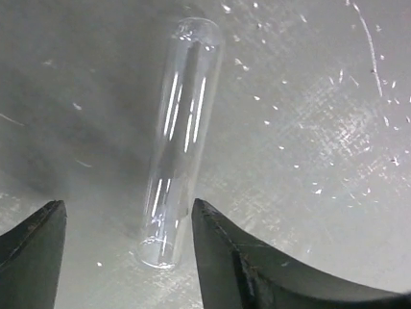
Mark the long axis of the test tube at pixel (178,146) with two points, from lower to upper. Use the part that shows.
(157,268) and (200,18)
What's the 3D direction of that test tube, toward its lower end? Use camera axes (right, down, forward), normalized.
x=-0.18, y=0.90, z=0.40
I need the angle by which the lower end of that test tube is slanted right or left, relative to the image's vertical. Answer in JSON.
{"direction": "left", "degrees": 10}
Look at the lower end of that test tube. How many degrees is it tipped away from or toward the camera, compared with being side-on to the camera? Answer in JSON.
{"direction": "away", "degrees": 26}
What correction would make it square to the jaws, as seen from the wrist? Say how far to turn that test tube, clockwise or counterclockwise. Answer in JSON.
{"turn": "counterclockwise", "degrees": 7}
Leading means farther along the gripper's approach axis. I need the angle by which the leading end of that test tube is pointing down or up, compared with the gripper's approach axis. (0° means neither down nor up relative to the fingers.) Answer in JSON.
{"direction": "up", "degrees": 67}
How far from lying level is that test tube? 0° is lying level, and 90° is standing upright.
0°
